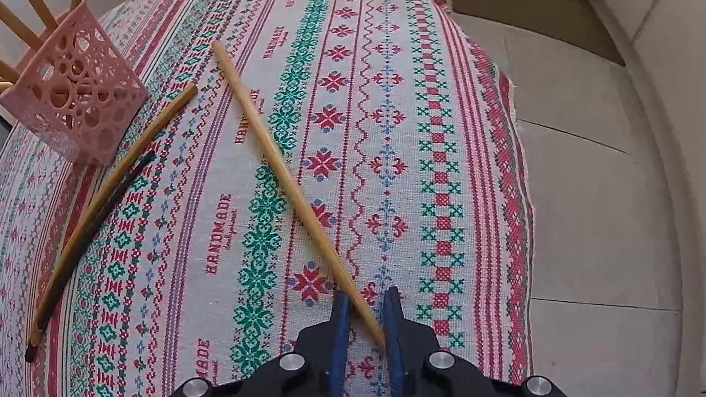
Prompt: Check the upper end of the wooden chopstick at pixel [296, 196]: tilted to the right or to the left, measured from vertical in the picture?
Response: Left.

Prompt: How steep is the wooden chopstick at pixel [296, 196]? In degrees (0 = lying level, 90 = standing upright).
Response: 0 degrees.

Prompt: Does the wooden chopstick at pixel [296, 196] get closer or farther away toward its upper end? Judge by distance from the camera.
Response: Farther away.

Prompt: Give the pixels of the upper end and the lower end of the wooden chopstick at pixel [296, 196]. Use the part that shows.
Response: [215, 42] and [386, 346]

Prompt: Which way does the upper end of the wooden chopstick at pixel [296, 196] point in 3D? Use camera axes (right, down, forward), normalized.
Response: (-0.51, -0.76, 0.42)

